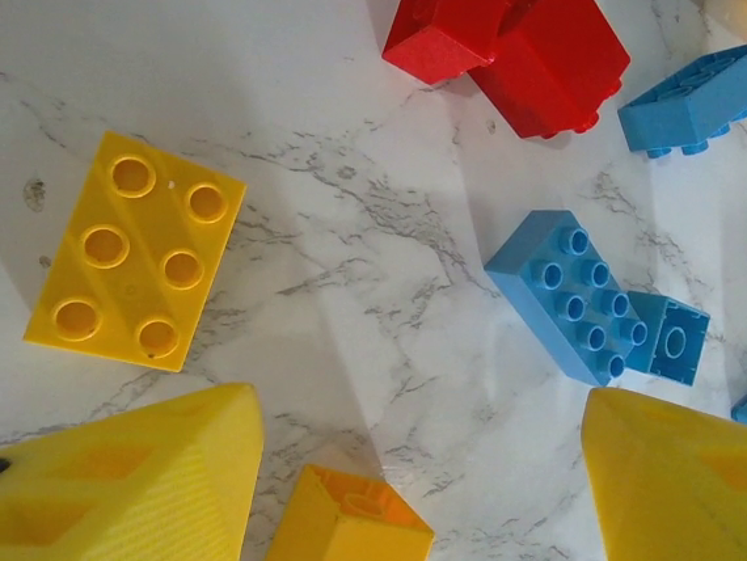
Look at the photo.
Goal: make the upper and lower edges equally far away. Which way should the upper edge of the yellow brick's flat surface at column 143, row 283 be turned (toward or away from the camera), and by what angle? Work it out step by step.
Normal (right, down, forward): (0.42, 0.13, -0.90)
Result: turn it away from the camera by 8°
